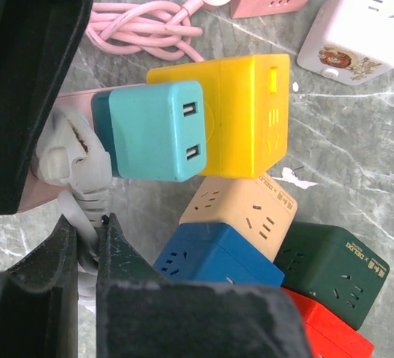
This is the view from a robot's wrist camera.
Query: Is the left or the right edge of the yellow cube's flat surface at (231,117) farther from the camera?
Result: left
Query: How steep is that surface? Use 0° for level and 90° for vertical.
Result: 38°
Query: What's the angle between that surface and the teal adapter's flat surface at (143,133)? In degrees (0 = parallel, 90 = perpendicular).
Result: 1°
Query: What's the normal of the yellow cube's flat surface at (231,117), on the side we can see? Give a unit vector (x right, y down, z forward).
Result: [-0.43, 0.26, -0.87]
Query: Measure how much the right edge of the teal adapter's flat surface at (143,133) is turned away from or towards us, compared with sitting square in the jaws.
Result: 40° towards
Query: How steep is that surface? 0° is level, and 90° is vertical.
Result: 39°
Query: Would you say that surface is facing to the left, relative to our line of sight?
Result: yes
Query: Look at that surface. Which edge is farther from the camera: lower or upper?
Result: lower
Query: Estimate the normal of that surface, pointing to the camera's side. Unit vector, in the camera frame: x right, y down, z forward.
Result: [-0.44, 0.27, -0.86]
